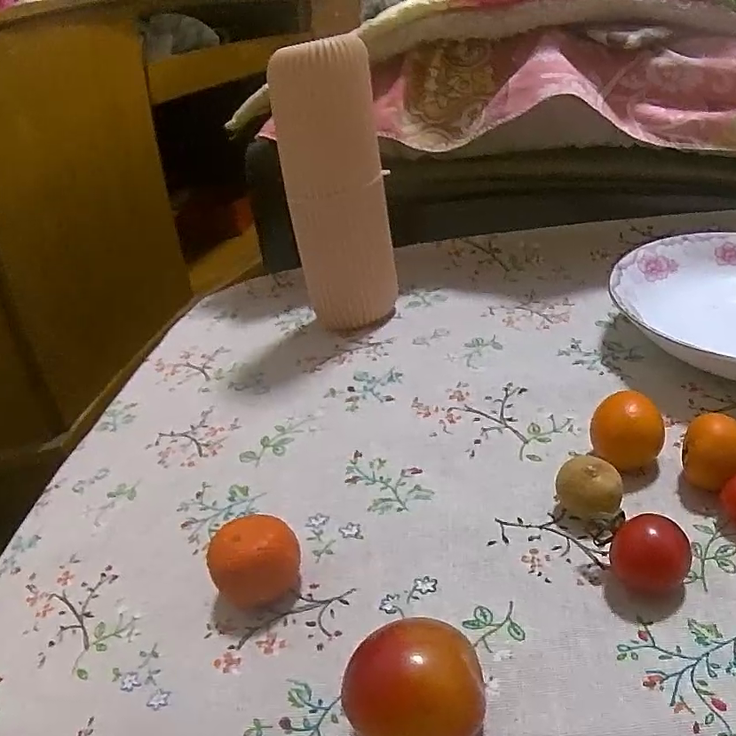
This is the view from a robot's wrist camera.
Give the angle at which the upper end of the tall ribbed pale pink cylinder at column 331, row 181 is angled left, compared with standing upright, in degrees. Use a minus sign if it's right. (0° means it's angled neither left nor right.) -2
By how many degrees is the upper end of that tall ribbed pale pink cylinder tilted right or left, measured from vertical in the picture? 9° left.
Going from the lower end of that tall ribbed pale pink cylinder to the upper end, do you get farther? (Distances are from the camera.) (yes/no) No.
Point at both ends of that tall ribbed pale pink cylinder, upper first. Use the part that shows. column 312, row 35 and column 358, row 330
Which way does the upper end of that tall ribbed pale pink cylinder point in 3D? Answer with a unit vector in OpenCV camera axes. [-0.20, -0.84, -0.50]
